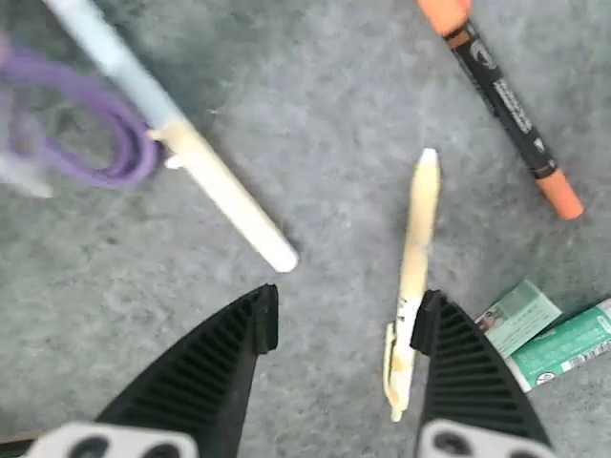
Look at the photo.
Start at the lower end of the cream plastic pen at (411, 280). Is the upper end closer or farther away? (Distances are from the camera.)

closer

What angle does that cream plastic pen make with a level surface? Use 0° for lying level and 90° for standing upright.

3°

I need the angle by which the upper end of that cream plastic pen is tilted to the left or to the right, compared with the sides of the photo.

to the right by 10°

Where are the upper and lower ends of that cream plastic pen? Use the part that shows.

(435, 148) and (387, 419)

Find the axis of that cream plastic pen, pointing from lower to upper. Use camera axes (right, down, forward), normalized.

(0.10, -0.96, -0.26)

